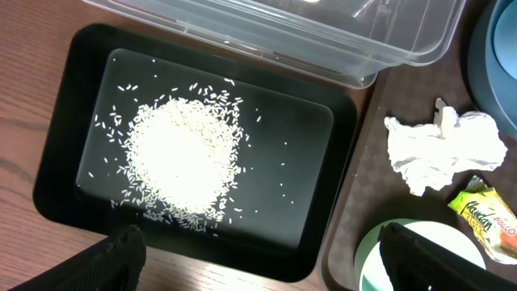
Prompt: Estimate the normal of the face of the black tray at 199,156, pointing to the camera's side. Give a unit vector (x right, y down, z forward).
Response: [0.02, 0.03, -1.00]

